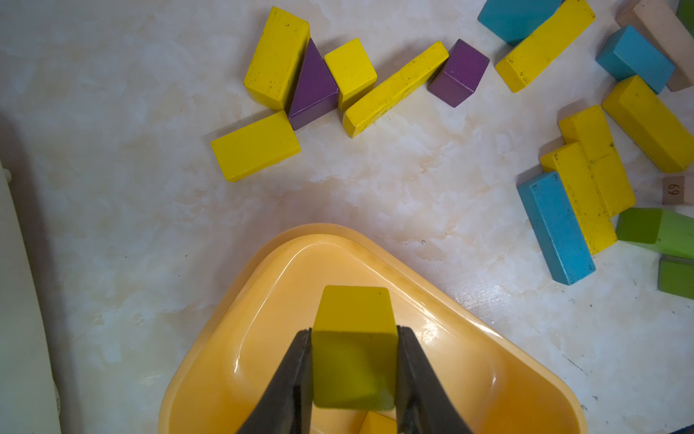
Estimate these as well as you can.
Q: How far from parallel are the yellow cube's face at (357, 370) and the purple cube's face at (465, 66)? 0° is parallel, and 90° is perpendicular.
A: 8 degrees
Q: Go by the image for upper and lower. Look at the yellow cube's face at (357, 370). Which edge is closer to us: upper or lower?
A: the upper edge
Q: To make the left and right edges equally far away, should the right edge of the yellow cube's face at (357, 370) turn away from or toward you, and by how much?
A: turn it 1 degree away from me
